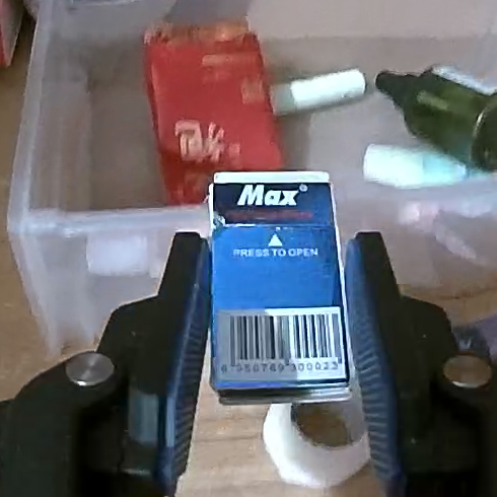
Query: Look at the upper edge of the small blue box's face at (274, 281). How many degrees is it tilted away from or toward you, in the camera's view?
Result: 22 degrees away
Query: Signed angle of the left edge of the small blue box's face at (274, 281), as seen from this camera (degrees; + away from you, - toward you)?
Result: -5
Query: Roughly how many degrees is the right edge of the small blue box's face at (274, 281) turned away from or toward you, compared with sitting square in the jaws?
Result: 4 degrees away
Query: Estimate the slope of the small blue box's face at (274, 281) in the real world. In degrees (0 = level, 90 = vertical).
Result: 13 degrees
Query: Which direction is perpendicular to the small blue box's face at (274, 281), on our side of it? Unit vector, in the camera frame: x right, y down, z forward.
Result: [0.04, -0.43, -0.90]
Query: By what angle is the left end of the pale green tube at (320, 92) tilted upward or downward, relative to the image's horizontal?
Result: 12 degrees down
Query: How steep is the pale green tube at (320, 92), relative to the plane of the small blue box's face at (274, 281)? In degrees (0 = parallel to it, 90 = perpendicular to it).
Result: 9 degrees
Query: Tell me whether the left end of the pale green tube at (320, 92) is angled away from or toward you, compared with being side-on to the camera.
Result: toward
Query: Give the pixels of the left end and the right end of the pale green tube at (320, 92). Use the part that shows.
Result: (271, 102) and (368, 82)
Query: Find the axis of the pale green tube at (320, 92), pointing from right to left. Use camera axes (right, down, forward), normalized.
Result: [-0.90, 0.27, -0.34]
